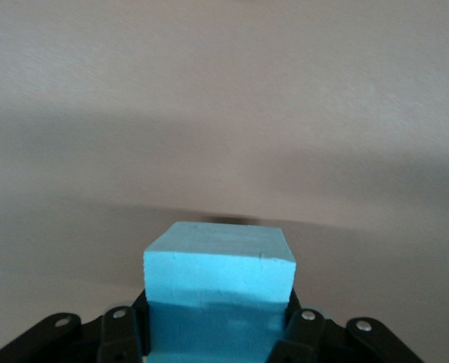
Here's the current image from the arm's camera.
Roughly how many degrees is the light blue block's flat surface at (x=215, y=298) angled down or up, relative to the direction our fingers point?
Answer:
Down by 4°
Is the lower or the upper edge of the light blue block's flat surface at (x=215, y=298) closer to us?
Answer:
The upper edge
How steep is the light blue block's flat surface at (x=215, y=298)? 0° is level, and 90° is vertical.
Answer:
2°
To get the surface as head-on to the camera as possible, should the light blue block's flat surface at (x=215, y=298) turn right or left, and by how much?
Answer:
Turn it right by 5°
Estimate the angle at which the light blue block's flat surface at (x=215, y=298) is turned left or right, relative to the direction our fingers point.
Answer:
0°
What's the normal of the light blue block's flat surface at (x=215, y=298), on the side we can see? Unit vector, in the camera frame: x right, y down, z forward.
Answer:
(-0.05, 0.15, -0.99)
